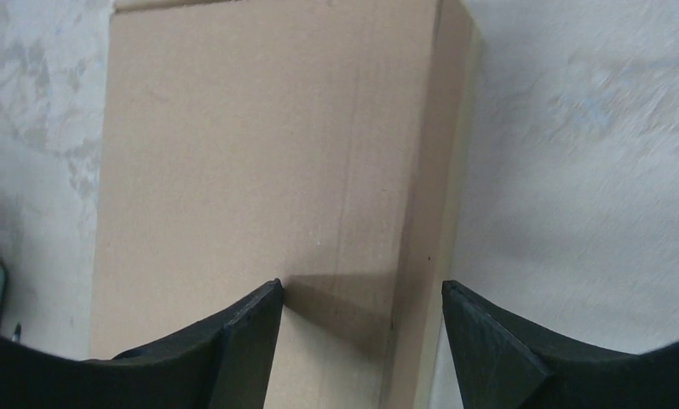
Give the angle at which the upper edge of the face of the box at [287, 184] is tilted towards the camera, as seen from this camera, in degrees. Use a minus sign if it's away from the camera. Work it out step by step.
Normal (right, down, forward): [-0.48, 0.00, -0.88]
Result: -3
